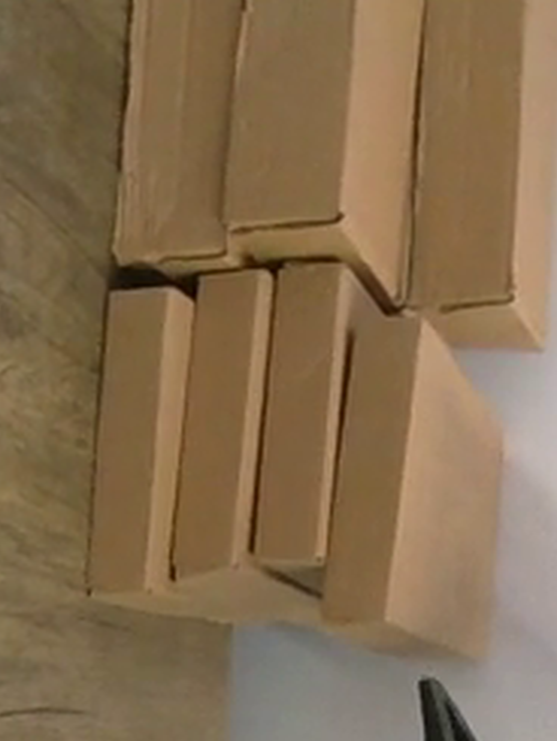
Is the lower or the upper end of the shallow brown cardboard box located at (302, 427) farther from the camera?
Upper
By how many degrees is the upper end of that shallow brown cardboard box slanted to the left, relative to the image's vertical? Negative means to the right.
-5
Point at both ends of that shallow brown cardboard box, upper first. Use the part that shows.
(317, 262) and (287, 582)
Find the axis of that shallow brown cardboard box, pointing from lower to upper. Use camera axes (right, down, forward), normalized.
x=0.08, y=-0.95, z=0.31
